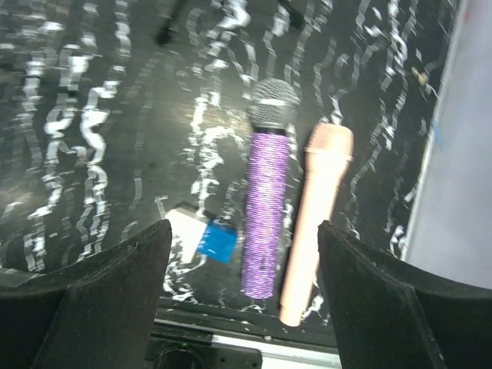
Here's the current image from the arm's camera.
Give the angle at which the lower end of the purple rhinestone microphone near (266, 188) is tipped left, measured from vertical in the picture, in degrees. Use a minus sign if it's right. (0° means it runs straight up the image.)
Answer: 5
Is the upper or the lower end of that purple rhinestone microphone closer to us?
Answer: The upper end.
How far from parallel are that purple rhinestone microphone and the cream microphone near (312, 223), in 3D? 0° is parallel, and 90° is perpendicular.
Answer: 7°.
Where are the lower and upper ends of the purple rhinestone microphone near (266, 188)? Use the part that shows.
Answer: (256, 298) and (276, 78)
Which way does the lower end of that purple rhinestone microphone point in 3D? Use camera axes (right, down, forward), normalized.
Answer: [-0.08, 0.99, 0.12]
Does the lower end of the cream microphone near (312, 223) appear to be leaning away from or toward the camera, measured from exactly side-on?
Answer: Away from the camera.
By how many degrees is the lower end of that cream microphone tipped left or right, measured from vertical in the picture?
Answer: Left by 14°.
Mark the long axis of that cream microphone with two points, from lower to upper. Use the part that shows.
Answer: (286, 324) and (337, 124)
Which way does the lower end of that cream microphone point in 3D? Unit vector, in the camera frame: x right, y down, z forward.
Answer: [-0.20, 0.97, 0.15]
